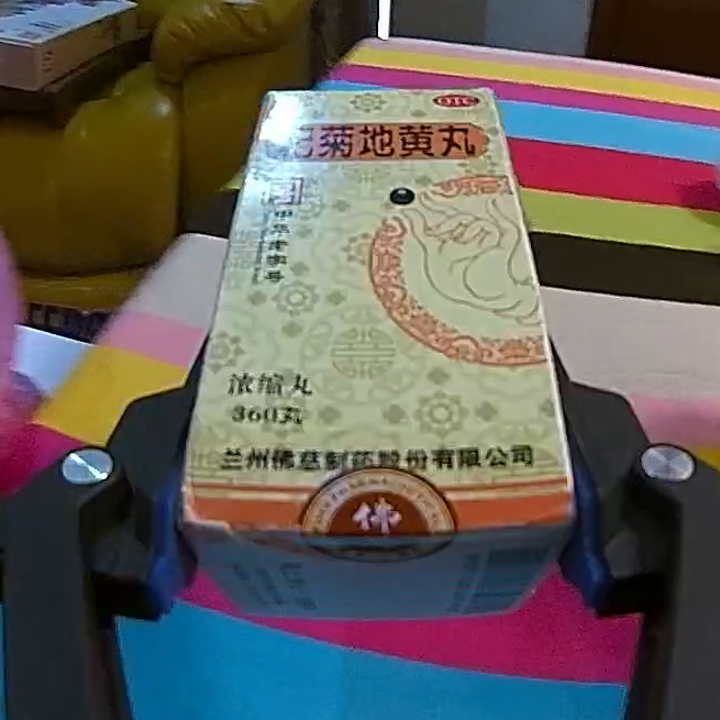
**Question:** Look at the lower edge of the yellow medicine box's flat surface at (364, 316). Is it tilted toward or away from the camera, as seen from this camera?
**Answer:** toward

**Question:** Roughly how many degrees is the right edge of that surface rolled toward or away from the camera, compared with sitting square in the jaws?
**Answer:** 1° toward

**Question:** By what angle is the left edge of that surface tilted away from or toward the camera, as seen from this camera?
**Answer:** 2° away

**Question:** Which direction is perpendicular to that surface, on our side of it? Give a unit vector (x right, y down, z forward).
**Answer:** [-0.03, -0.55, -0.83]

